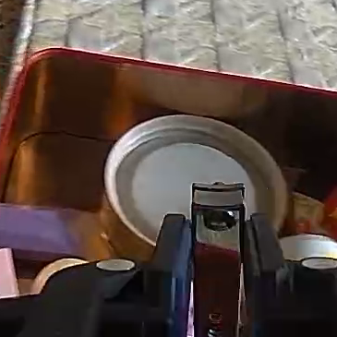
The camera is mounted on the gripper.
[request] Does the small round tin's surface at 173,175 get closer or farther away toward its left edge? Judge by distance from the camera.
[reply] closer
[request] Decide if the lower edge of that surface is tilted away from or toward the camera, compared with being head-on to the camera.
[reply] toward
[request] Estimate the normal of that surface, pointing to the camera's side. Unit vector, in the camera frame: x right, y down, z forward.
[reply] x=0.21, y=-0.54, z=-0.81
